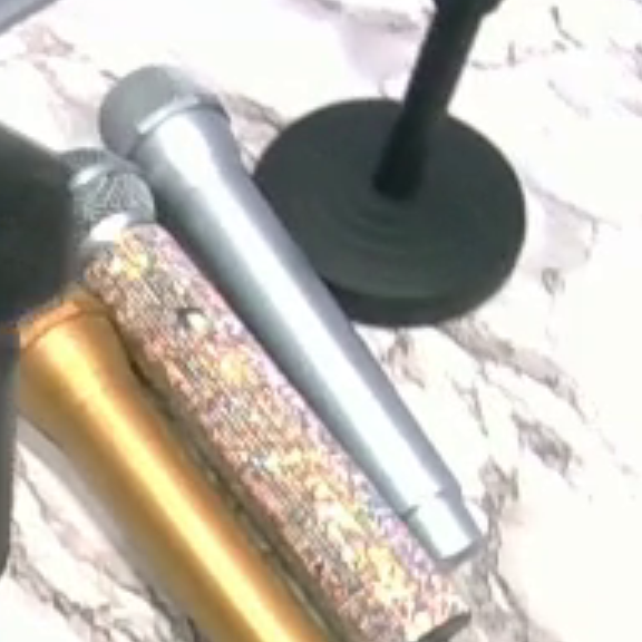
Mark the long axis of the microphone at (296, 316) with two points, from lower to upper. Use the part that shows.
(468, 554) and (123, 78)
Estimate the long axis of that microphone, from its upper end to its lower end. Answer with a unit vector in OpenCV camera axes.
x=0.55, y=0.75, z=-0.37
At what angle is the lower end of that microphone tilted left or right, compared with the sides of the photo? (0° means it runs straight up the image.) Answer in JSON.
{"direction": "right", "degrees": 36}
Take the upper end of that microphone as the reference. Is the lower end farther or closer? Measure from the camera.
closer
